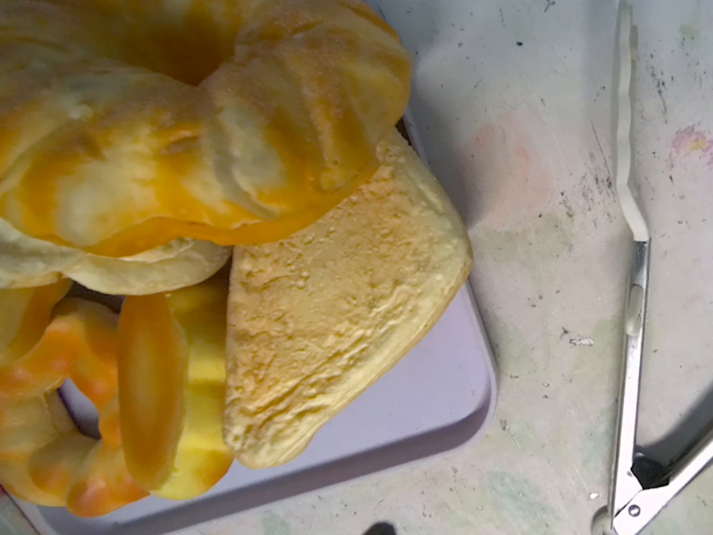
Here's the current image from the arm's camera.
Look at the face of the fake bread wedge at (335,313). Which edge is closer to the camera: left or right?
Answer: the right edge
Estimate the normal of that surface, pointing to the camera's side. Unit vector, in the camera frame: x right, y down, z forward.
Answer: x=-0.42, y=-0.16, z=-0.89
